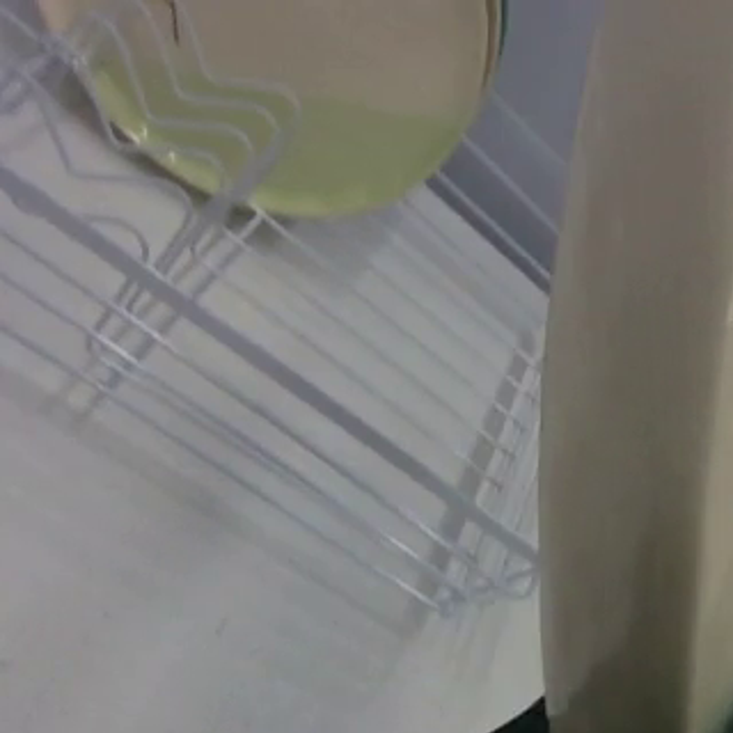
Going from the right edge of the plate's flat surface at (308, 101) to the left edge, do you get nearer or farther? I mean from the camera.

Farther.

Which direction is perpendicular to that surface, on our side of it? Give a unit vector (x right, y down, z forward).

x=-0.16, y=0.35, z=-0.92

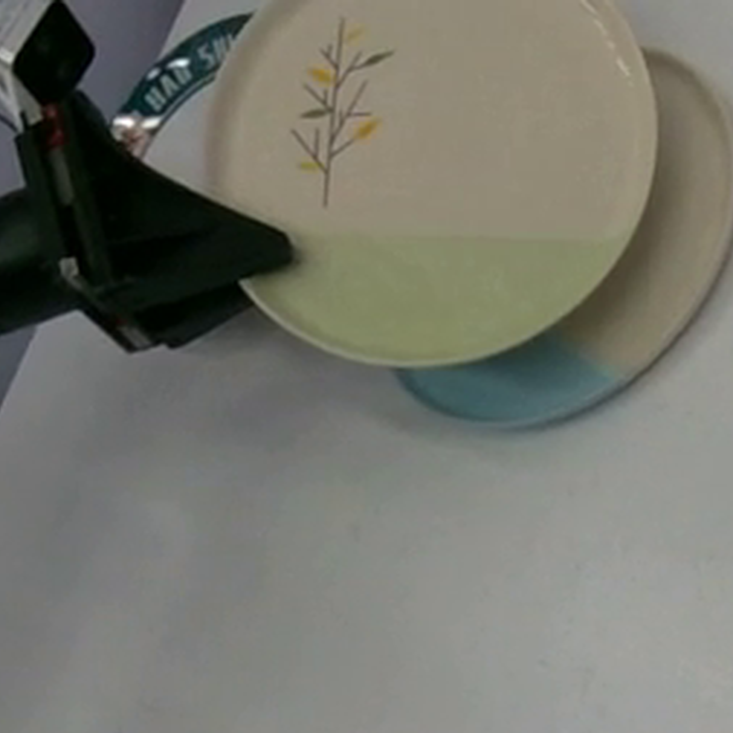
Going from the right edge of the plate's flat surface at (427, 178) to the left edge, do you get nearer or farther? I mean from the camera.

Farther.

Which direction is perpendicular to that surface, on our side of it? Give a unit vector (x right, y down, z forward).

x=-0.28, y=-0.35, z=-0.89

